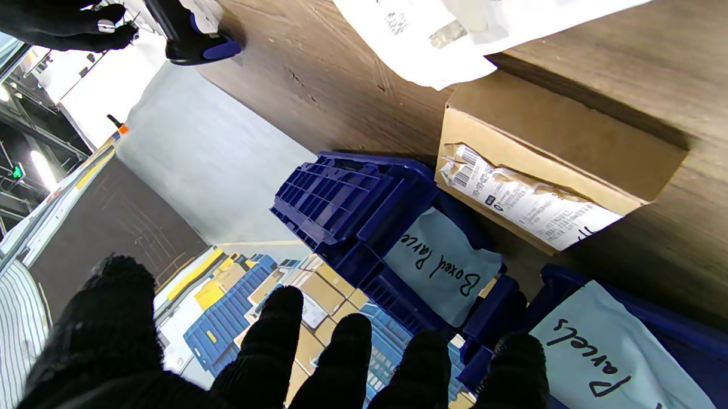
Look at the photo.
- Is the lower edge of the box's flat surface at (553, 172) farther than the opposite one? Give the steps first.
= Normal (right, down, forward): [-0.63, 0.74, -0.22]
Result: yes
